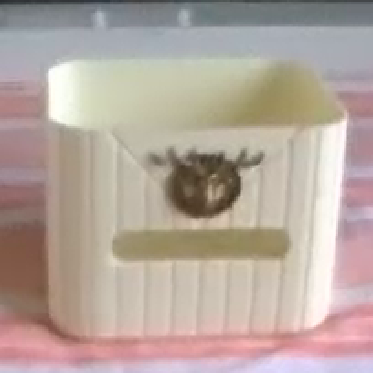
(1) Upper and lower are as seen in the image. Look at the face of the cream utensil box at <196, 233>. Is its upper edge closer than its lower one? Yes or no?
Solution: Yes
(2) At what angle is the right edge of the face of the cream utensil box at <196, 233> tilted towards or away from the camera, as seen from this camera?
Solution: 8° away
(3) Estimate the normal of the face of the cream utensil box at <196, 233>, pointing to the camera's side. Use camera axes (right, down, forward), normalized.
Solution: x=0.12, y=0.39, z=-0.92
